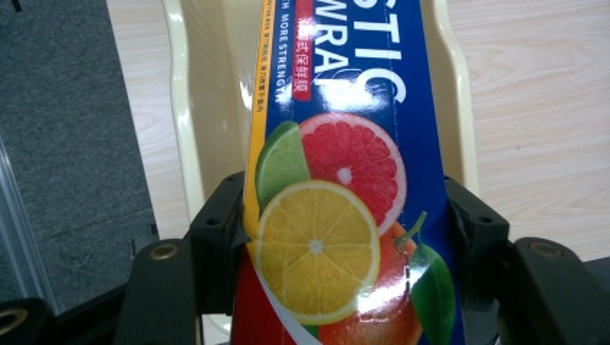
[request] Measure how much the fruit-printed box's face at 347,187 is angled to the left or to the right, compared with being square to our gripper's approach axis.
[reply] 1 deg right
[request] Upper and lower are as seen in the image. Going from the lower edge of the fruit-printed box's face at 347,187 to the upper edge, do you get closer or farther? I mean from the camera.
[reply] Farther
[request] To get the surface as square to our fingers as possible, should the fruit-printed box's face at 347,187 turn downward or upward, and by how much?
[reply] Turn it 34 deg down
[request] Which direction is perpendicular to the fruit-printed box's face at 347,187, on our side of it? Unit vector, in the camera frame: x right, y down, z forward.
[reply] [0.02, -0.29, -0.96]
